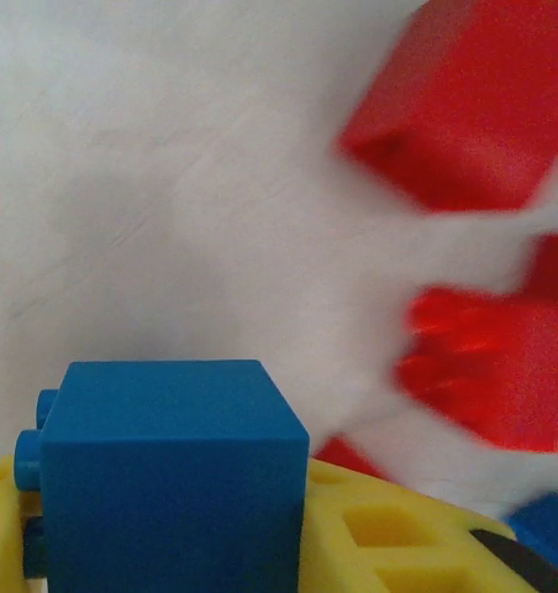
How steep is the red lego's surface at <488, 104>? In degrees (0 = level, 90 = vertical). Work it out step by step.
Normal (right, down, forward): [0.32, 0.16, -0.93]
Up: [0.33, 0.16, -0.93]
Result: 0 degrees.
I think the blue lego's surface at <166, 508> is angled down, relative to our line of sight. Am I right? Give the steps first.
Normal (right, down, forward): [0.29, 0.17, -0.94]
Result: Yes.
